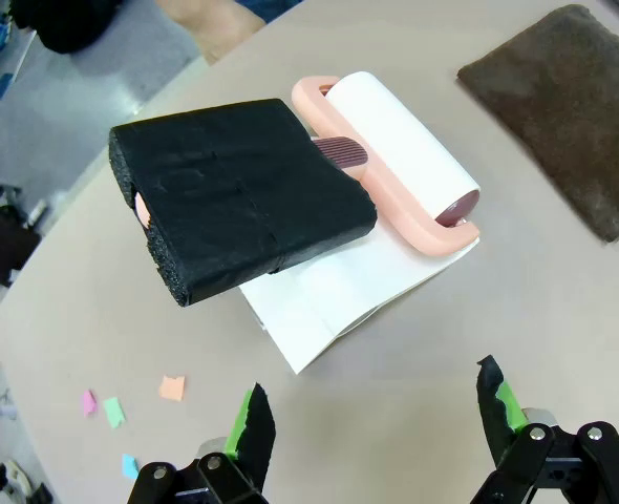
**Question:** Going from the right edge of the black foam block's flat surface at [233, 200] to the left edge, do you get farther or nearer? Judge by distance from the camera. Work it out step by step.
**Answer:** Normal (right, down, forward): [0.33, -0.52, -0.79]
Result: Nearer

